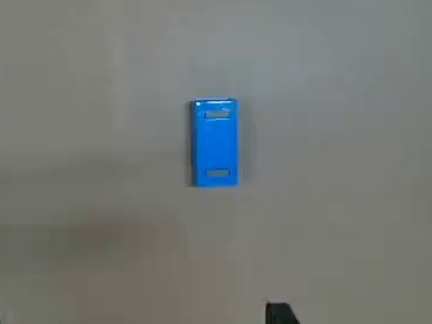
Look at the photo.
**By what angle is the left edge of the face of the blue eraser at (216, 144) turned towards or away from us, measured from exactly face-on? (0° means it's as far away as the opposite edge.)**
8 degrees towards

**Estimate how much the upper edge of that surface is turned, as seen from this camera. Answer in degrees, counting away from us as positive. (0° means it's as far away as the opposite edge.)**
-4

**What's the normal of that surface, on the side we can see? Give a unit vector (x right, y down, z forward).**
[0.13, 0.11, -0.98]

